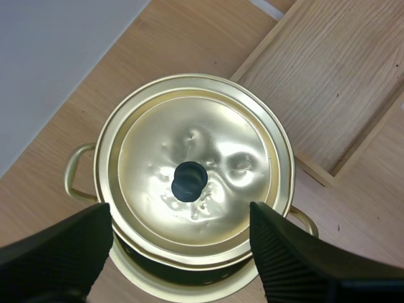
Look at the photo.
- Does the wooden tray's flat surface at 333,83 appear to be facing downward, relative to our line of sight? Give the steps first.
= Normal (right, down, forward): (-0.07, -0.08, -0.99)
Result: No
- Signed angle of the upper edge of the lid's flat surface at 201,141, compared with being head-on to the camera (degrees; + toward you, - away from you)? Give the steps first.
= Normal (right, down, forward): (-0.08, 0.08, -0.99)
Result: 2
